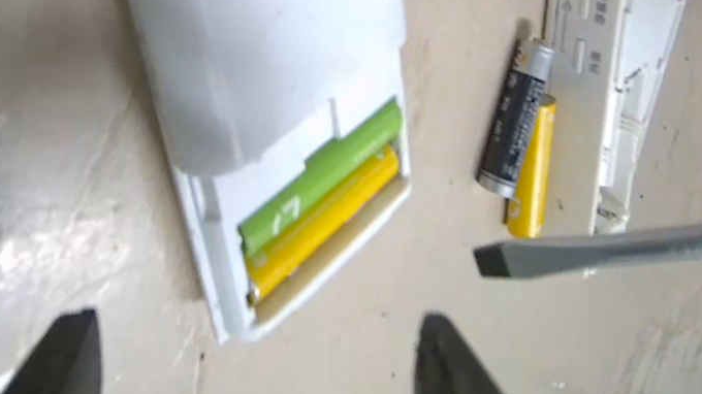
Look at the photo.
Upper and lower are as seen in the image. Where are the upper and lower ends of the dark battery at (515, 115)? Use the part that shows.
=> (539, 39) and (492, 192)
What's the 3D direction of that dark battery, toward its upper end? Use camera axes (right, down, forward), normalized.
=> (0.35, -0.92, -0.17)
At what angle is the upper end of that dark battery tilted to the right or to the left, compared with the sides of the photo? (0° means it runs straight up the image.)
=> Right by 17 degrees.
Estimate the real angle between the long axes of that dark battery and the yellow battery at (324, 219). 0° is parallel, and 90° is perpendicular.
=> 53 degrees.
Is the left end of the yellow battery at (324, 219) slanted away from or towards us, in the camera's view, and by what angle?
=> Towards by 32 degrees.
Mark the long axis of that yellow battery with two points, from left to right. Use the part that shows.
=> (247, 287) and (399, 153)
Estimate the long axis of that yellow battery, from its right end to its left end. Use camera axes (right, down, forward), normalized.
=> (-0.65, 0.52, -0.56)
